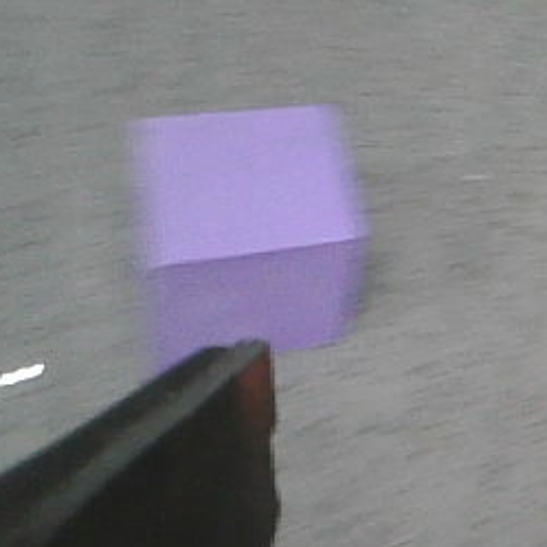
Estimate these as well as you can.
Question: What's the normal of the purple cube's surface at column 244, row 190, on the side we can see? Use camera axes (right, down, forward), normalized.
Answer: (0.02, -0.61, -0.79)

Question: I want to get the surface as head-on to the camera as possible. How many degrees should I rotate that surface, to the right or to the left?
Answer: Turn it left by 1°.

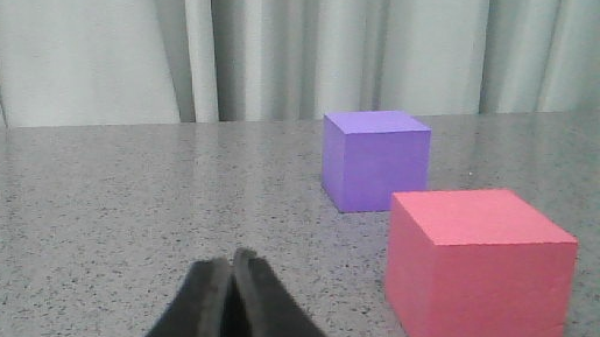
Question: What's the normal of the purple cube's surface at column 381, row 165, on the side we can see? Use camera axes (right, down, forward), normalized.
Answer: (0.18, 0.35, -0.92)

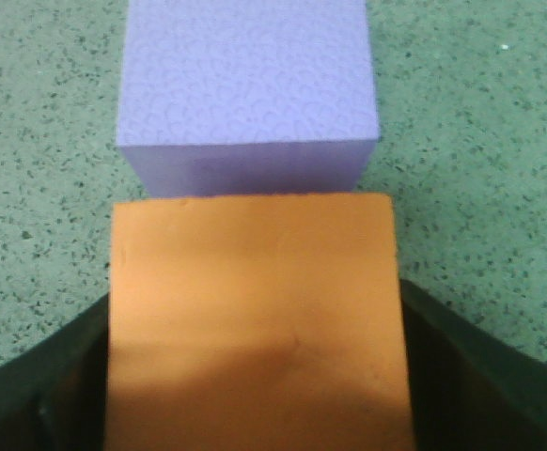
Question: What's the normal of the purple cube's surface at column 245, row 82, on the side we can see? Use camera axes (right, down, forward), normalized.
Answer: (-0.01, -0.30, -0.95)

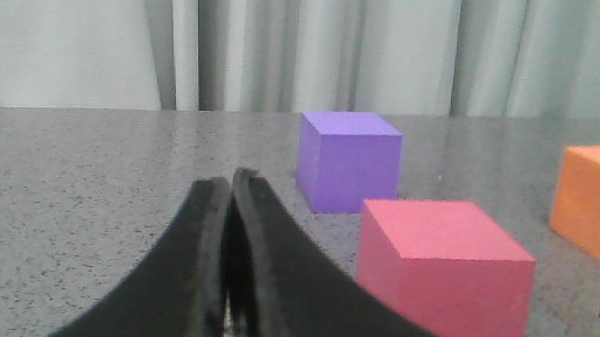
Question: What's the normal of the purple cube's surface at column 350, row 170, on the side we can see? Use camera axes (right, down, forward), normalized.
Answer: (0.21, 0.37, -0.91)

